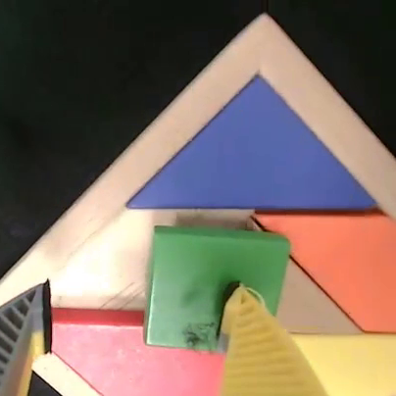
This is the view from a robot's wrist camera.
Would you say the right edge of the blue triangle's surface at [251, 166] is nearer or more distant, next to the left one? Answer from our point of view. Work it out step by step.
Normal (right, down, forward): x=0.14, y=0.29, z=-0.95
Result: More distant.

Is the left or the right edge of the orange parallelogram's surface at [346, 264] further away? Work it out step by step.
Normal (right, down, forward): x=0.14, y=0.29, z=-0.95
Result: Right.

